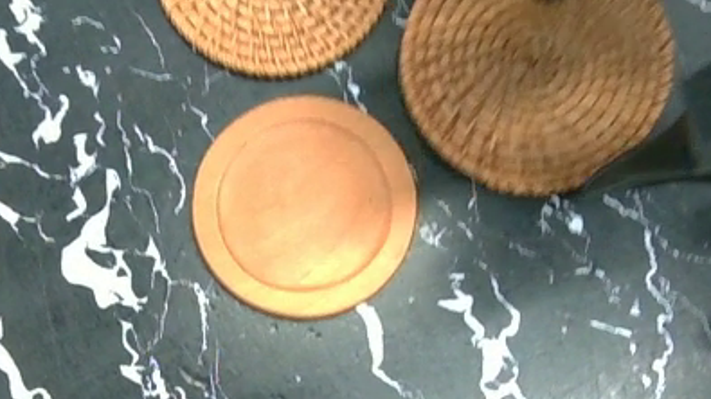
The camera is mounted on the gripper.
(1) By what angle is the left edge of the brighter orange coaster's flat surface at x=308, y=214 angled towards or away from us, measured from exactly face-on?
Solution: 2° towards us
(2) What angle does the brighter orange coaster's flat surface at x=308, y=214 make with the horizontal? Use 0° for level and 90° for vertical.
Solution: 2°
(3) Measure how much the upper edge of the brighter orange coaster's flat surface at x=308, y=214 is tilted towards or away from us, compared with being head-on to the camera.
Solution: 11° away from us
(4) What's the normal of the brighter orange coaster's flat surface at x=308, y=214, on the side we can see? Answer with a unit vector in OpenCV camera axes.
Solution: (0.09, -0.20, -0.97)
